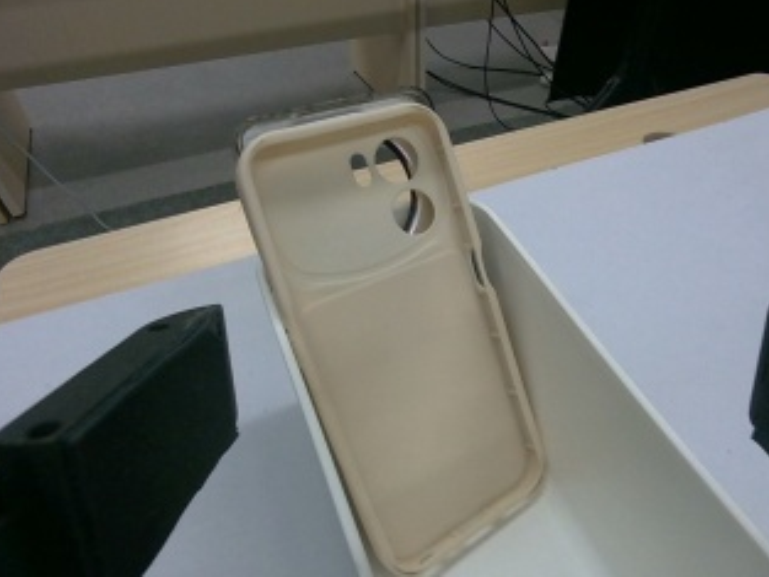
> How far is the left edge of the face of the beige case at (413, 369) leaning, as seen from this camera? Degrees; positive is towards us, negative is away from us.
24
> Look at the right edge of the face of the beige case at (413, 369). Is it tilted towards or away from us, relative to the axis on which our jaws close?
Away from us.
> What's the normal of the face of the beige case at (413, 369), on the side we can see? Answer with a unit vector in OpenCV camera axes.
[0.35, -0.02, -0.93]
